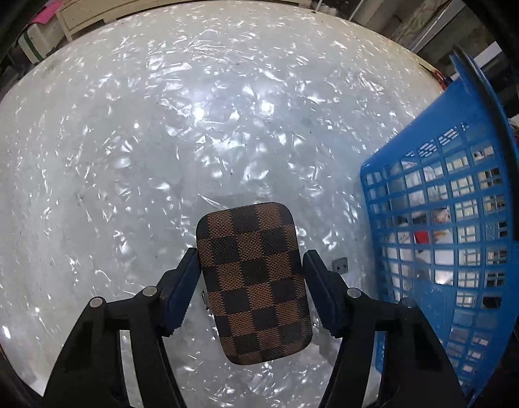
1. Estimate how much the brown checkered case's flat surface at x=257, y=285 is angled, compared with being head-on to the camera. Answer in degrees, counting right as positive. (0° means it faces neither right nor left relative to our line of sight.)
5
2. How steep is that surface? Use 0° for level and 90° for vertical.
8°
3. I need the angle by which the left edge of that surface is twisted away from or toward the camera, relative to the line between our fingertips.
4° toward
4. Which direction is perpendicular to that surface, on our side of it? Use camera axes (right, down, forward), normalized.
(0.10, -0.27, -0.96)
